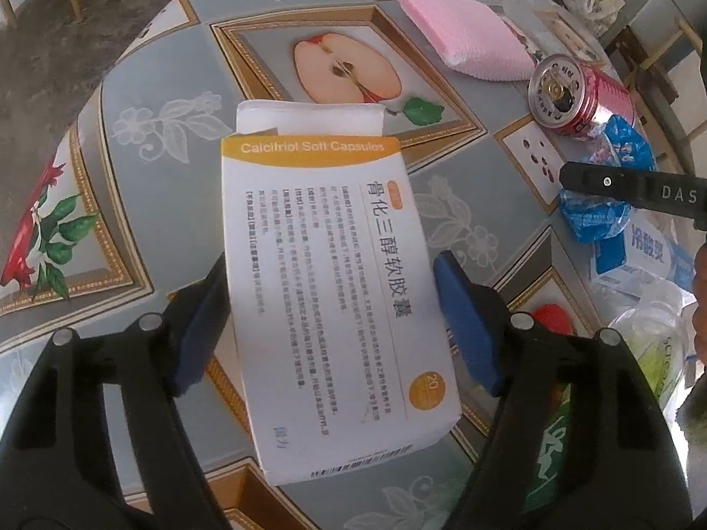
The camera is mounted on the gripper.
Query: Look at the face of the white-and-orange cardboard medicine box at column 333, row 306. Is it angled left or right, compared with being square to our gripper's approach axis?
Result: Right
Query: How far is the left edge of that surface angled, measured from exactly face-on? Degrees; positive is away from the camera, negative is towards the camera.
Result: -13
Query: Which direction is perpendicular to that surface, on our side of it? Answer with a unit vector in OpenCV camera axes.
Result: [0.28, -0.21, -0.94]
